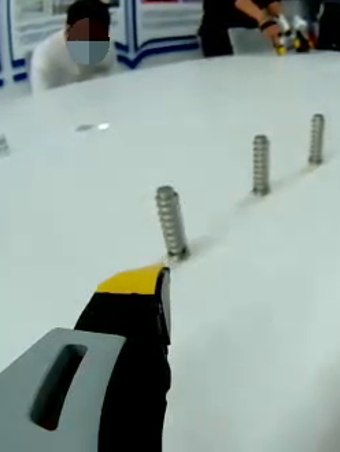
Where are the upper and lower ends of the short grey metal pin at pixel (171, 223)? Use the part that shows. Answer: (164, 186) and (180, 259)
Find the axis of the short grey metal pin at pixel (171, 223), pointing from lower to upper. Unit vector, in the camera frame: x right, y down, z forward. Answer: [-0.15, -0.78, -0.61]
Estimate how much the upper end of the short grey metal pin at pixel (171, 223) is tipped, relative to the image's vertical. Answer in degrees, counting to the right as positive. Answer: -12
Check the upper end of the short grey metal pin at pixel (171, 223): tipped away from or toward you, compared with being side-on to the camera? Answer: Toward me
